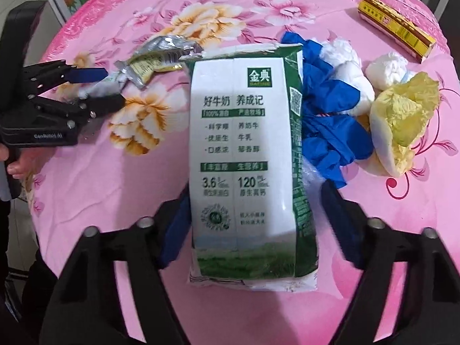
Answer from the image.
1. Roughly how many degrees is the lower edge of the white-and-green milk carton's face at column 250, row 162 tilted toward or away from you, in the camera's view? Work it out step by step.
Normal (right, down, forward): x=-0.22, y=-0.09, z=-0.97
Result: 8° toward.
